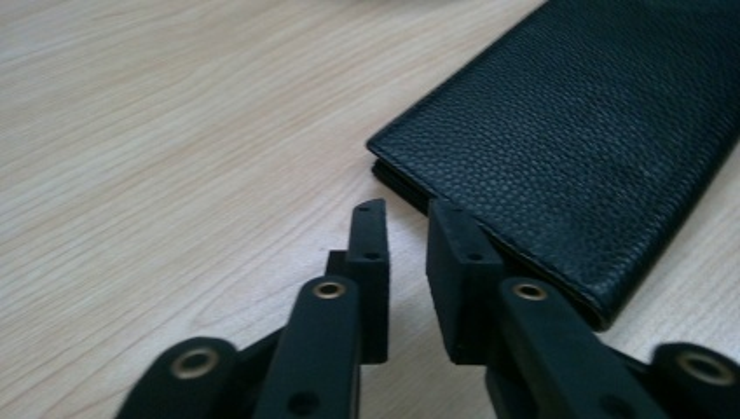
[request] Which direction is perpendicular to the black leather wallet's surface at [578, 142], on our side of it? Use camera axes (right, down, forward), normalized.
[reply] [-0.08, -0.53, -0.84]
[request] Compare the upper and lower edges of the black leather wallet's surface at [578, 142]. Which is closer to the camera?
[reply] lower
